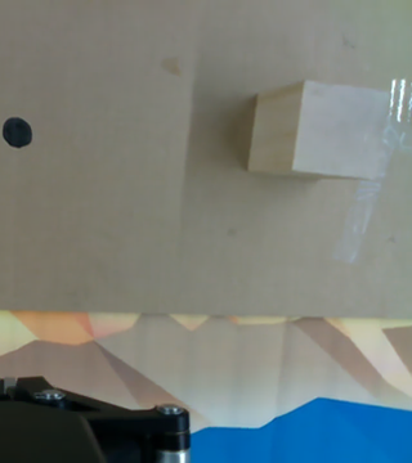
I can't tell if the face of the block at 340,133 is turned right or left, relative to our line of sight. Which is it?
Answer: right
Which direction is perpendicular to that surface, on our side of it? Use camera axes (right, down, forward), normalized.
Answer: x=0.40, y=0.08, z=-0.91
